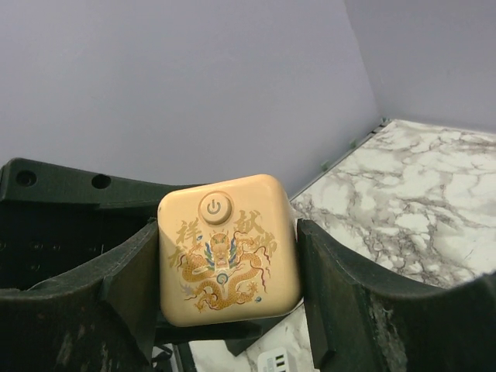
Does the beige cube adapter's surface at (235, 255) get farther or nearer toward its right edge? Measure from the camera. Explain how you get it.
Normal (right, down, forward): (-0.15, -0.32, -0.93)
Result: nearer
